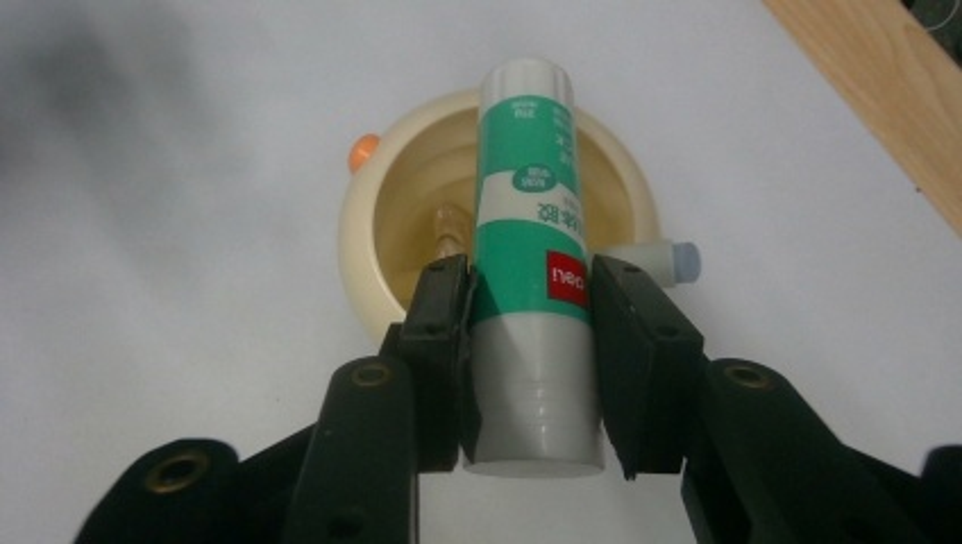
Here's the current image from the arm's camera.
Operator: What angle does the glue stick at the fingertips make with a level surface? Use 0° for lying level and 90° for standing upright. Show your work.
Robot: Ends: upper (523, 59); lower (534, 477)
Axis, lower to upper (right, down, forward): (0.01, -0.92, 0.39)
Up: (0.03, -0.20, -0.98)
Result: 11 deg
